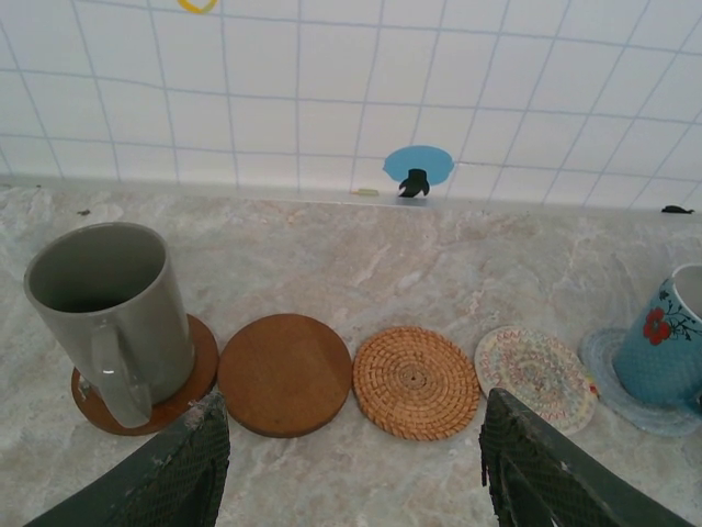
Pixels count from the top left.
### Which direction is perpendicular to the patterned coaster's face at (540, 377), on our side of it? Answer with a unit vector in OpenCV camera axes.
x=0.10, y=-0.71, z=-0.70

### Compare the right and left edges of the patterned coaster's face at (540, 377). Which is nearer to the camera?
left

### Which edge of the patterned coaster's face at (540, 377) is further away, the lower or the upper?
upper

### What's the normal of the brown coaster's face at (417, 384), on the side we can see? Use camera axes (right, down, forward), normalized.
x=0.10, y=-0.71, z=-0.70

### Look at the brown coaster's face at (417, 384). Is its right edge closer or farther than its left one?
farther

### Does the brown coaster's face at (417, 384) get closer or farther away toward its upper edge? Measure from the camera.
farther away

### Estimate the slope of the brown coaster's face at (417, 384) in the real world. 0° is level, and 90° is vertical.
0 degrees

